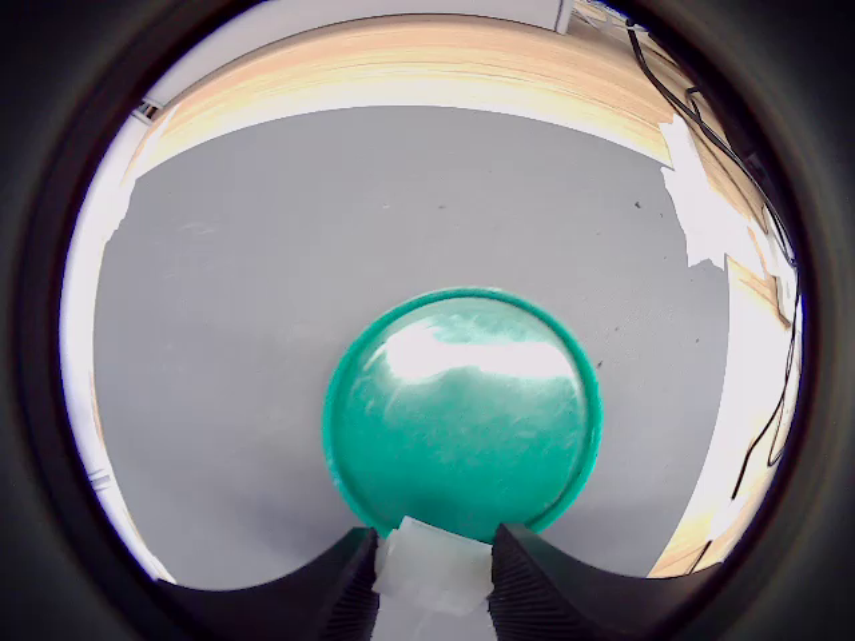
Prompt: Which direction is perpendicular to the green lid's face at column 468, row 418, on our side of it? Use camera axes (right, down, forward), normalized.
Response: (-0.10, -0.06, -0.99)

